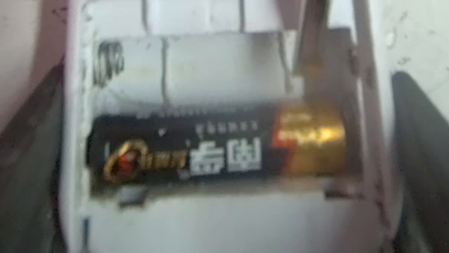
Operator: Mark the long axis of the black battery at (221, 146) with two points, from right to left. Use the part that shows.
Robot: (352, 139) and (87, 153)
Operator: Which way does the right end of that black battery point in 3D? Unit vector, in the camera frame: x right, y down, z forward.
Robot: (1.00, -0.04, 0.05)
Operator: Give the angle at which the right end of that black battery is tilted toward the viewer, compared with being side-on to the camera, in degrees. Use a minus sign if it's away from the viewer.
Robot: -3
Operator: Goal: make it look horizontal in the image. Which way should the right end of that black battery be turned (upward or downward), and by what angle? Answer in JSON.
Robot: {"turn": "down", "degrees": 3}
